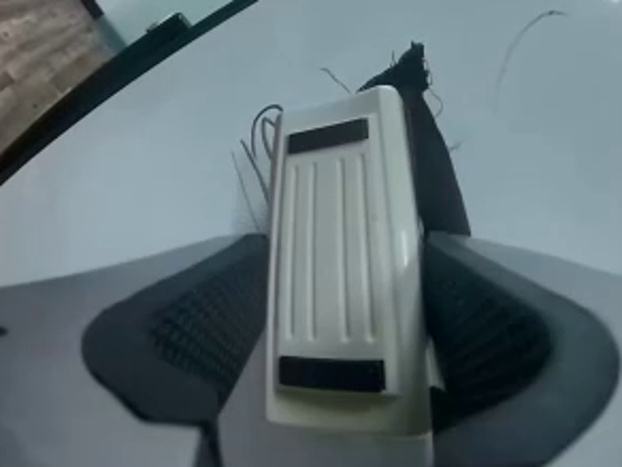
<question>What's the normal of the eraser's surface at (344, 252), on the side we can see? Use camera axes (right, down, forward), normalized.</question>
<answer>[-0.35, -0.14, -0.93]</answer>
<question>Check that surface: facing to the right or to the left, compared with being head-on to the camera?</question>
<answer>To the left.</answer>
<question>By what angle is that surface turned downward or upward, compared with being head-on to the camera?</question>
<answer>5 degrees upward.</answer>
